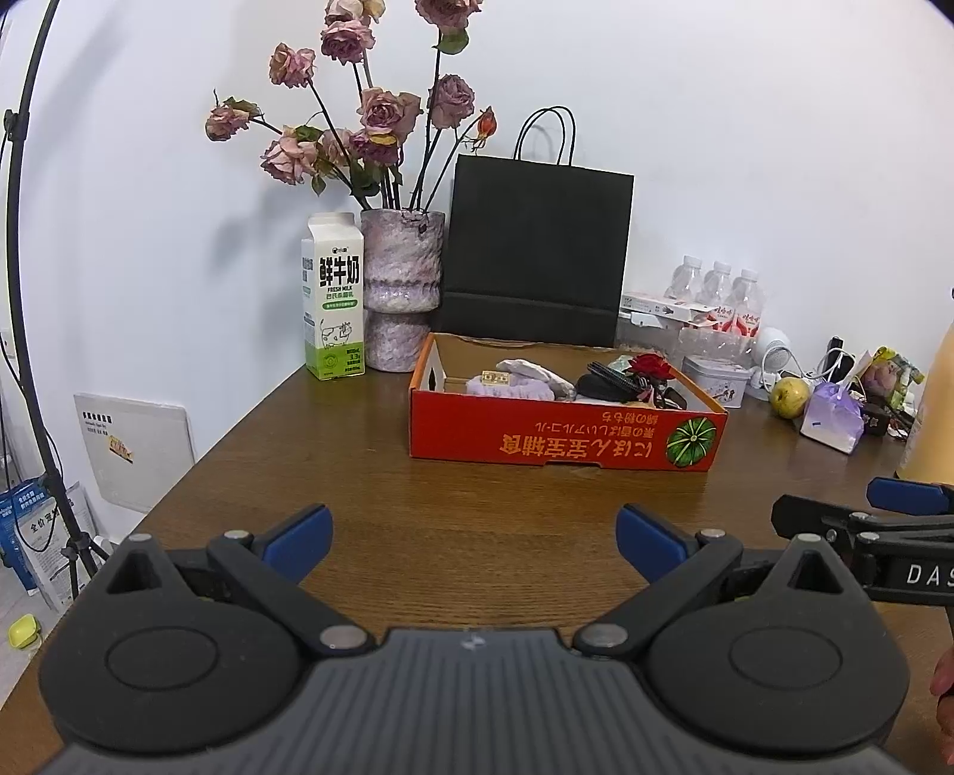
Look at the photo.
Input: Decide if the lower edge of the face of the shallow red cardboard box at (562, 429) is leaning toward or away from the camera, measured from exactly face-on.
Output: Away.
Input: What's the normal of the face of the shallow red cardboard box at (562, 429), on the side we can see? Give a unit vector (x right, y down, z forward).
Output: x=0.01, y=0.40, z=-0.92
